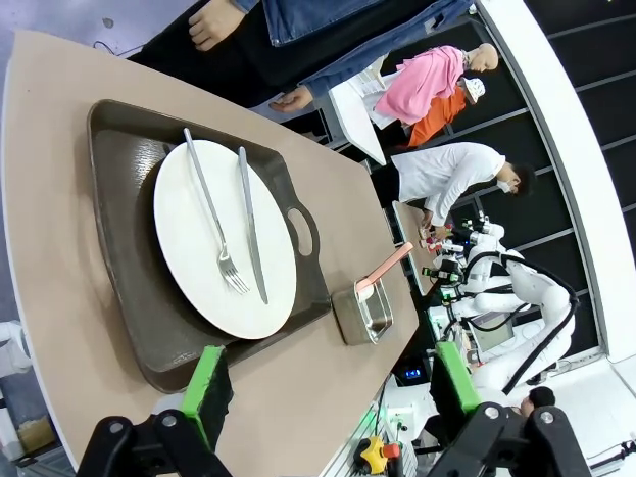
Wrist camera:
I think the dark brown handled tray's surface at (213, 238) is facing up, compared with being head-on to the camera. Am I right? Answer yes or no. Yes.
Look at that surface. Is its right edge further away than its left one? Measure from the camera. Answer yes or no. Yes.
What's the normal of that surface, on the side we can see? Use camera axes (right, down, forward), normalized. (0.82, -0.30, -0.48)
